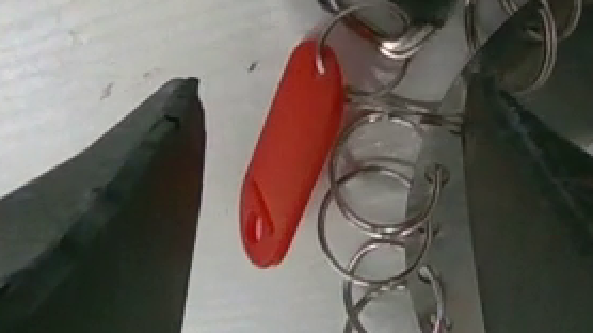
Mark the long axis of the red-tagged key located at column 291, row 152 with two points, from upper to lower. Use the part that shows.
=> column 330, row 45 and column 249, row 263
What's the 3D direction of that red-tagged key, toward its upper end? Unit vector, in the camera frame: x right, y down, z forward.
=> (0.32, -0.85, -0.42)
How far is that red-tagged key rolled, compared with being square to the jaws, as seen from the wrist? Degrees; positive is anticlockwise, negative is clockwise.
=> -24
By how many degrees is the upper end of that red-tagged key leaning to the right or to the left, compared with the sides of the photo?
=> 20 deg right
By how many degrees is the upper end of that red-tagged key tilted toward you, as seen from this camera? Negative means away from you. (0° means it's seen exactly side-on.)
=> 24
